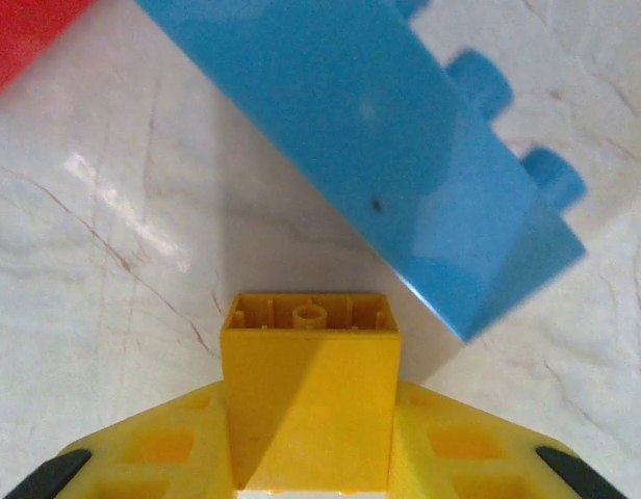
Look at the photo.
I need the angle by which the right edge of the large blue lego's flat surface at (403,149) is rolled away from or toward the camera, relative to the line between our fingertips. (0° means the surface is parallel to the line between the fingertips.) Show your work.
Normal (right, down, forward): (-0.01, 0.34, -0.94)
Line between the fingertips: (1.00, -0.01, 0.03)
Result: toward by 2 degrees

